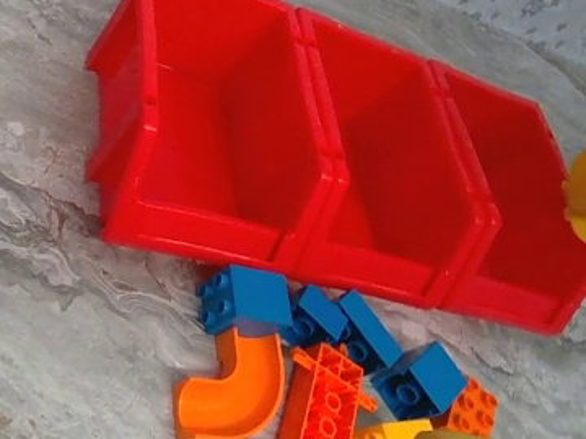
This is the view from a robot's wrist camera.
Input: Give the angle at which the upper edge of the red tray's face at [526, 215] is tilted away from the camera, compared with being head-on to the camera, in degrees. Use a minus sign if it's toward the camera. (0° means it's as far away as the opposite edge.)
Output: 14
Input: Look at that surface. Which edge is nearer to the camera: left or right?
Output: Right
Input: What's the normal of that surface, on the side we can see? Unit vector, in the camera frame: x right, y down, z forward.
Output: x=-0.72, y=-0.20, z=-0.66
